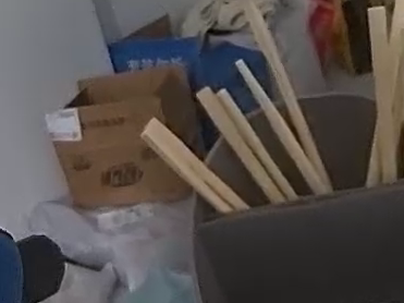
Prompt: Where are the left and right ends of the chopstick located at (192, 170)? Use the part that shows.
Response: (146, 125) and (239, 215)

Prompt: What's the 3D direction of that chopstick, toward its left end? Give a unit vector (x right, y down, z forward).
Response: [-0.70, -0.68, -0.21]

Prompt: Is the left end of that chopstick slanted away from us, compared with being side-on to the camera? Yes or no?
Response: No.

